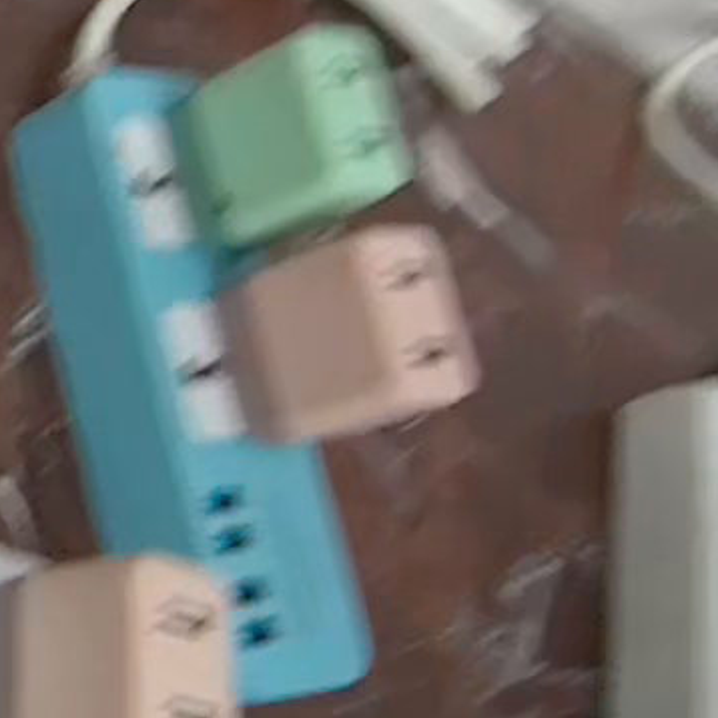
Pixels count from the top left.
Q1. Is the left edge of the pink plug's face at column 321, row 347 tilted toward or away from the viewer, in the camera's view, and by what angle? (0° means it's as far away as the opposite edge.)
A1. away by 36 degrees

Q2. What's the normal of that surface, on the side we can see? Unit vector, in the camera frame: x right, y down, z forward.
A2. [-0.57, 0.03, -0.82]

